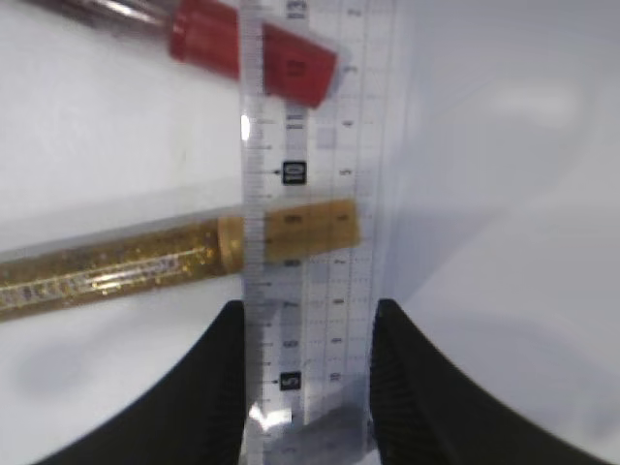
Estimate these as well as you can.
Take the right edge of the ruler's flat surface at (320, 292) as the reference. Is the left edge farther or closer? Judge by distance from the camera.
closer
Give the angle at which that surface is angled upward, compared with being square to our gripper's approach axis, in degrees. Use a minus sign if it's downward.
10
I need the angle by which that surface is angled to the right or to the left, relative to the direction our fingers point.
right by 13 degrees
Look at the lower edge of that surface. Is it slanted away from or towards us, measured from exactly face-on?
away
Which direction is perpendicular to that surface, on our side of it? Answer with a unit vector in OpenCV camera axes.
[0.24, 0.28, -0.93]
